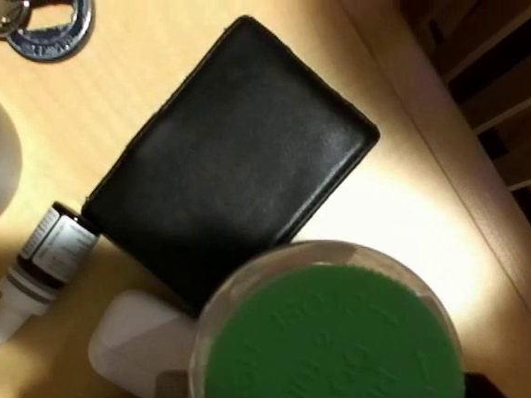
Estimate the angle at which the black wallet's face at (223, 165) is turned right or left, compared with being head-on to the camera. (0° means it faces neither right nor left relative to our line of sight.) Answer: Left by 5 degrees
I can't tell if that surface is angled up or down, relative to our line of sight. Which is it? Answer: Up
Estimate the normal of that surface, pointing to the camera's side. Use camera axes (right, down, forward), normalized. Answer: [-0.02, -0.11, -0.99]
